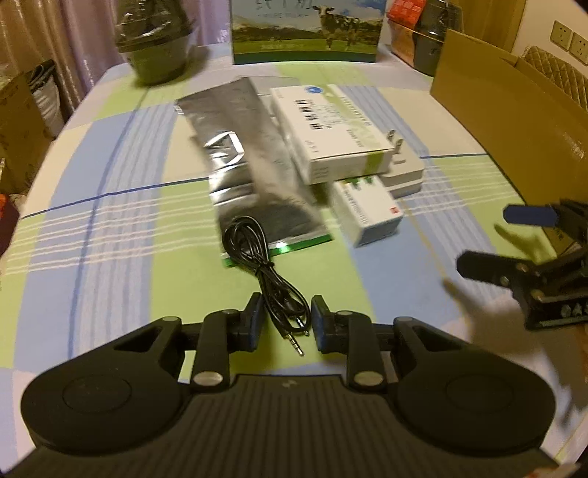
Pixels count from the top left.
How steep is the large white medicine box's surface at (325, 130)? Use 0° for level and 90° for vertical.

1°

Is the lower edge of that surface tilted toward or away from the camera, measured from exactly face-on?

toward

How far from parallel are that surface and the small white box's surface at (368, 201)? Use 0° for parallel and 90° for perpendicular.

2°

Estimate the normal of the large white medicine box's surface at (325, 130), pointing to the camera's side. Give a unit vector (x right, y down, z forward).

[0.04, -0.54, -0.84]

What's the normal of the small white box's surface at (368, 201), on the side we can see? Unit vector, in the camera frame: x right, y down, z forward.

[0.07, -0.53, -0.84]

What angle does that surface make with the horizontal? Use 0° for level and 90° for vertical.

2°

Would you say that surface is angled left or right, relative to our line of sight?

right

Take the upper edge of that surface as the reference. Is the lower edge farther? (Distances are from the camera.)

no

